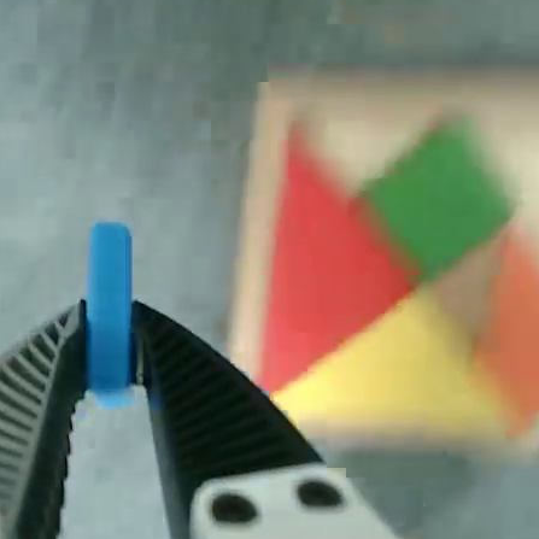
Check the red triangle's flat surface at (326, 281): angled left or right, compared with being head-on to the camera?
Right.
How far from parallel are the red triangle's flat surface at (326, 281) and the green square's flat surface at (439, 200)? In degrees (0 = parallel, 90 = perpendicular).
6 degrees.
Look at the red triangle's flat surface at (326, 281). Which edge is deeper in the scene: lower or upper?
Lower.
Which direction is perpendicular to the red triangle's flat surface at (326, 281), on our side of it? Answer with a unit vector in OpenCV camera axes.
[0.14, 0.39, -0.91]
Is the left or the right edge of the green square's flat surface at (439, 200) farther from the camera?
Right.
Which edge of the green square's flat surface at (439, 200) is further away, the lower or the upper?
Lower.
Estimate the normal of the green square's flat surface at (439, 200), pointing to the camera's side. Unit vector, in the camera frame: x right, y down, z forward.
[0.17, 0.29, -0.94]
